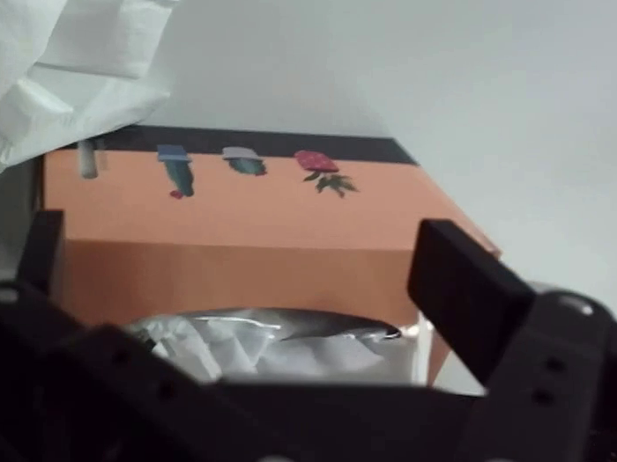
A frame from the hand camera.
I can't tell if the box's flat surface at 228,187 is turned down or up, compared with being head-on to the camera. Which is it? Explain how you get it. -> Normal (right, down, forward): x=0.23, y=-0.82, z=-0.53
Result: up
